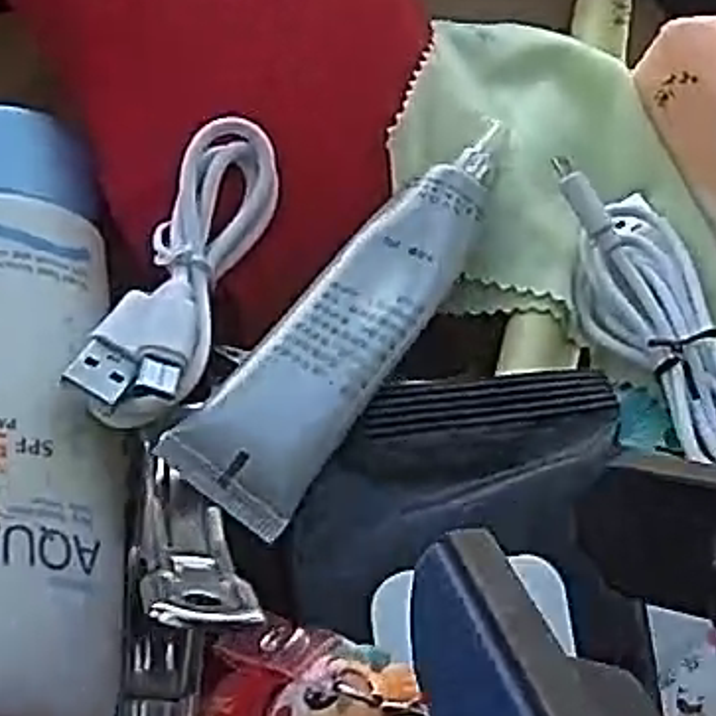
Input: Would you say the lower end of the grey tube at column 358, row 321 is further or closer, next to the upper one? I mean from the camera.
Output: Closer.
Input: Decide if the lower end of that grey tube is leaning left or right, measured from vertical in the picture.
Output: Left.
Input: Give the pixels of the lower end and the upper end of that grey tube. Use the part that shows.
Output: column 210, row 506 and column 500, row 133
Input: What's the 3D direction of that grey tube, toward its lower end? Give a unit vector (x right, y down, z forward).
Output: [-0.55, 0.71, -0.45]
